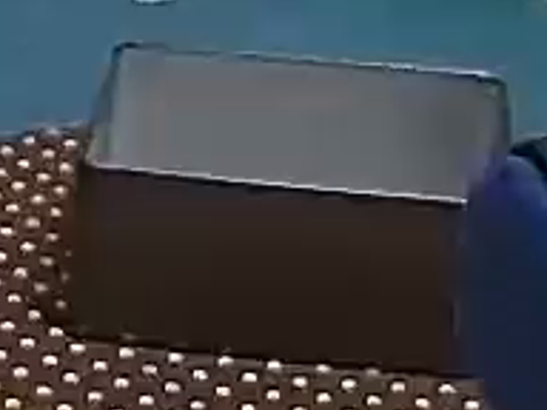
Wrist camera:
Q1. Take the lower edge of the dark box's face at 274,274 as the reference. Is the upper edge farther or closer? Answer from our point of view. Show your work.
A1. Normal (right, down, forward): (-0.05, 0.50, -0.86)
Result: closer

